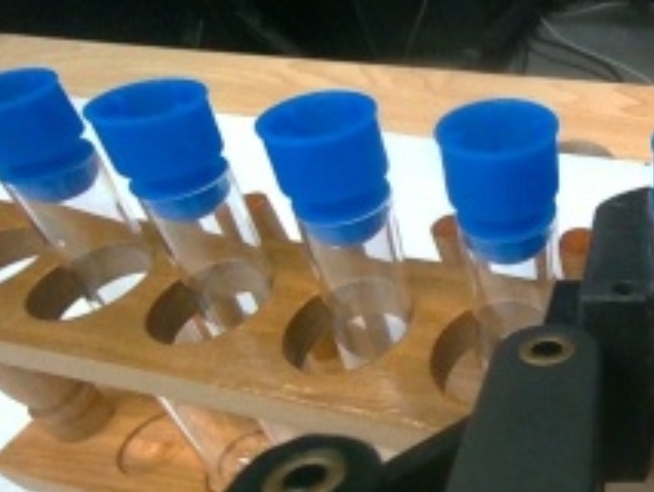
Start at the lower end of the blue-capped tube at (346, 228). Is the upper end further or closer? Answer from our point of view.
Closer

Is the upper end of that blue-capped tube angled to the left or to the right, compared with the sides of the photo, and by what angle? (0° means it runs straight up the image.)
16 deg left

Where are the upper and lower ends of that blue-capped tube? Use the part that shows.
(308, 93) and (384, 357)

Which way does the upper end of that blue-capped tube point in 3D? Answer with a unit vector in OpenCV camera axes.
(-0.23, -0.77, -0.59)

